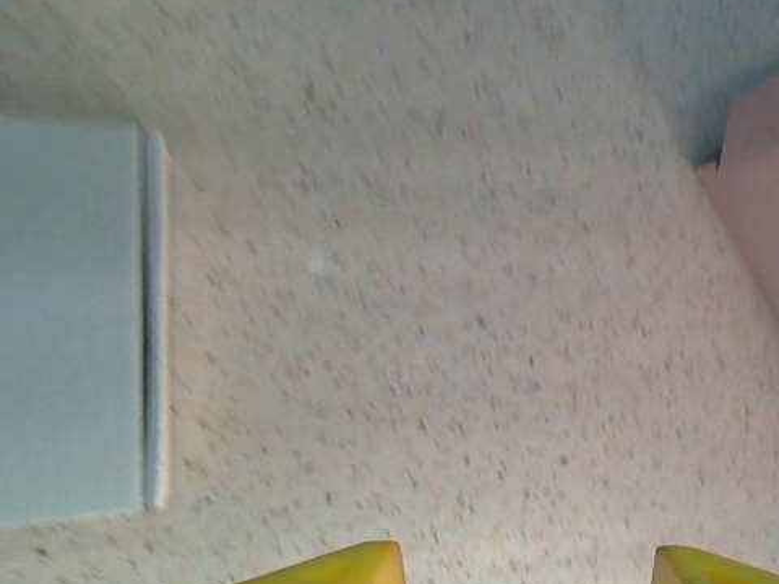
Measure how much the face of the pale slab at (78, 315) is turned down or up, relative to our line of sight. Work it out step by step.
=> Normal (right, down, forward): [0.15, -0.10, -0.98]
Result: 4 degrees up.
